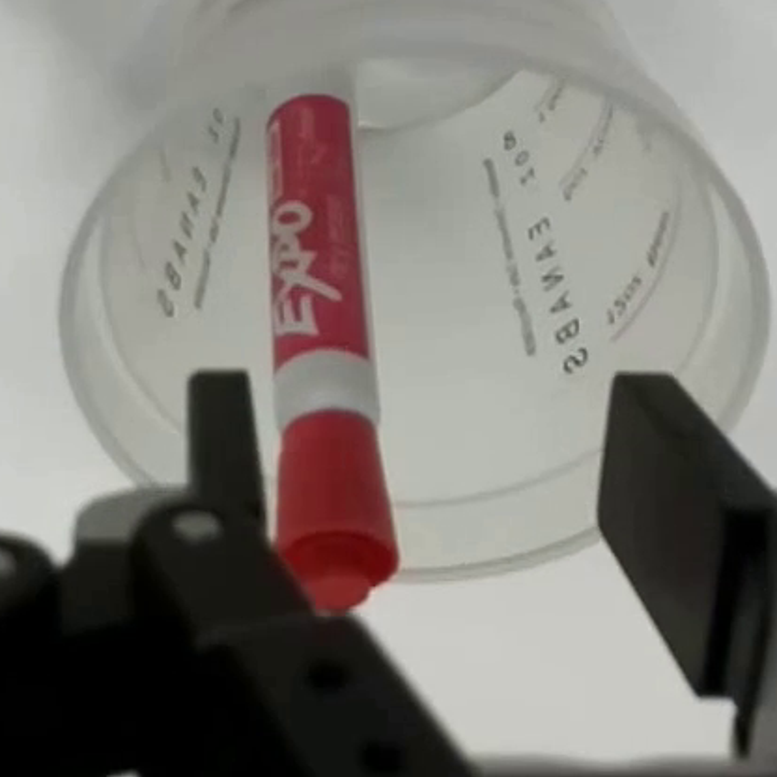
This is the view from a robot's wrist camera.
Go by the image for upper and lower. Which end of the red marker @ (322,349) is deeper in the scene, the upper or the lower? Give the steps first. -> Ends: lower (340,611); upper (304,90)
Axis, upper to lower (right, down, forward): [0.08, 0.73, -0.67]
Result: the upper end
